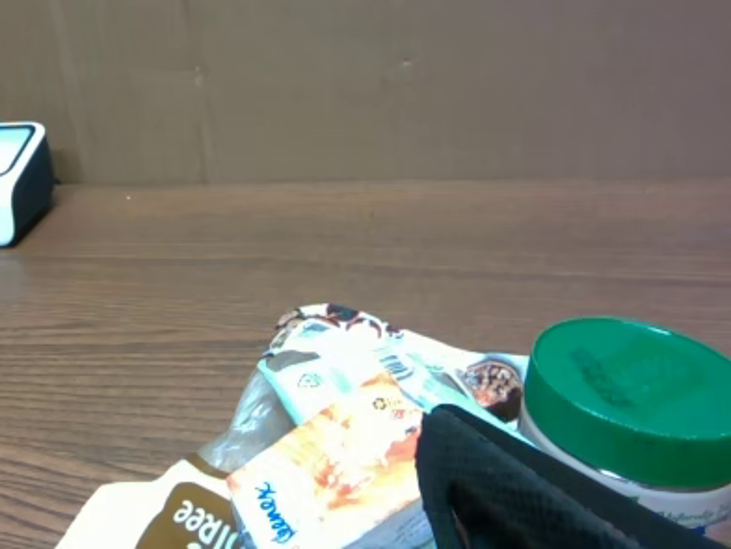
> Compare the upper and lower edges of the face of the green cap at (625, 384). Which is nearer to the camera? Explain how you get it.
Normal (right, down, forward): x=0.01, y=-0.84, z=-0.54
Result: the lower edge
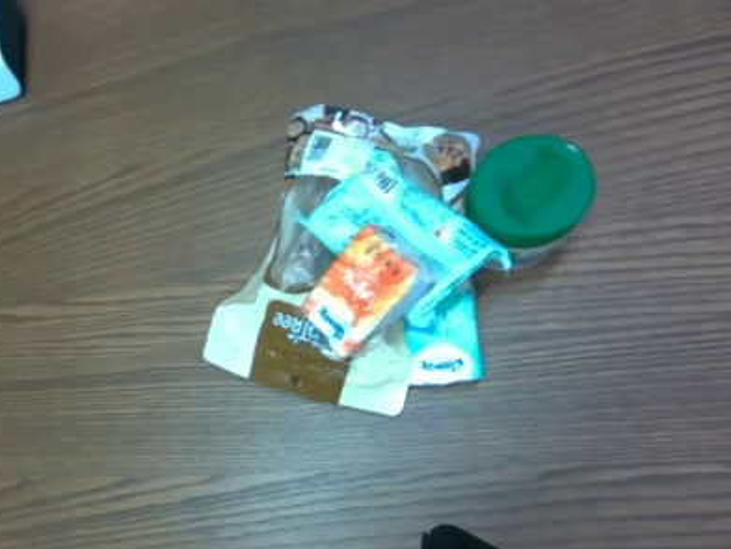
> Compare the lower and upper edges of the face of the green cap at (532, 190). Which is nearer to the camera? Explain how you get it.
Normal (right, down, forward): x=-0.04, y=-0.24, z=-0.97
Result: the lower edge
